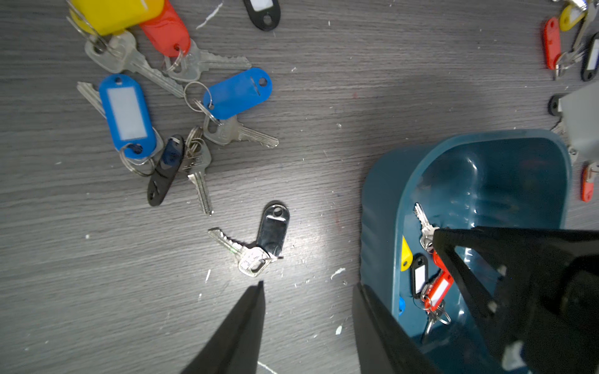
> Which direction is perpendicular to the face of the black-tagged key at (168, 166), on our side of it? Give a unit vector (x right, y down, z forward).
(-0.52, -0.07, -0.85)
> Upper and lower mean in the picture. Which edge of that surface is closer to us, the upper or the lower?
the lower edge
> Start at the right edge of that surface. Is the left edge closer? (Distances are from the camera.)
no
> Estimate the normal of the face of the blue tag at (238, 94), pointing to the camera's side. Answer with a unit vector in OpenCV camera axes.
(0.26, 0.14, -0.96)
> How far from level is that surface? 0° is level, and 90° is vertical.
4 deg
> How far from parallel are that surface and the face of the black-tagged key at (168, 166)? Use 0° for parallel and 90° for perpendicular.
48 deg
